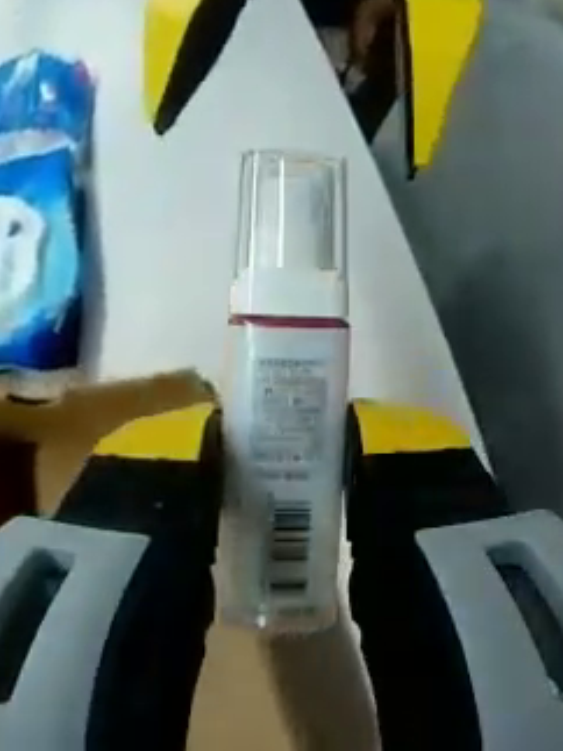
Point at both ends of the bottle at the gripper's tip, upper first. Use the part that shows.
<291, 152> and <281, 631>

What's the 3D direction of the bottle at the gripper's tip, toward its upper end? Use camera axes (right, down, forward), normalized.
[0.02, -1.00, 0.04]

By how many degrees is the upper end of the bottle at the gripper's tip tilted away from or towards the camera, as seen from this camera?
0 deg.

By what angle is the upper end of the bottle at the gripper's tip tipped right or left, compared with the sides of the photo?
1 deg right.

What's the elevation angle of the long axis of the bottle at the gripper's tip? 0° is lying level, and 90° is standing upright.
16 deg.

